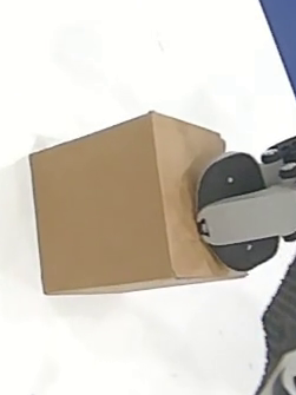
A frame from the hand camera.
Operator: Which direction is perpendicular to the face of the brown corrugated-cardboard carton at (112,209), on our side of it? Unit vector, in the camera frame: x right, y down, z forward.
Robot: (-0.45, -0.07, -0.89)
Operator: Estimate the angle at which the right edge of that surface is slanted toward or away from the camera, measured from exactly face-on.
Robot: toward the camera by 30 degrees
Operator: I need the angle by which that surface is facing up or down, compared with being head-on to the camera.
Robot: up by 4 degrees
